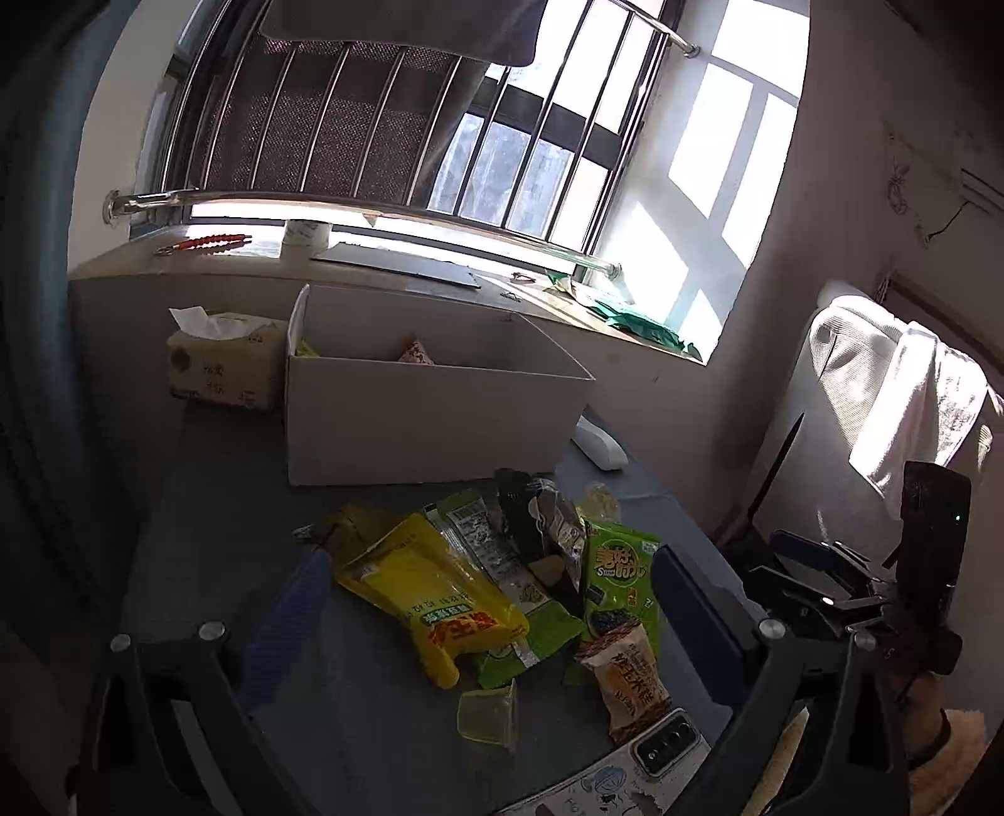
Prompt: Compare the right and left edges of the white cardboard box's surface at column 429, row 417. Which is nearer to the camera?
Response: Left

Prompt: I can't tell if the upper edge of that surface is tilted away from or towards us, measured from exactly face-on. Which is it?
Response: Towards

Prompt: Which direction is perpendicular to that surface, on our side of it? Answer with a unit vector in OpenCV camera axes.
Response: (0.42, 0.54, -0.73)

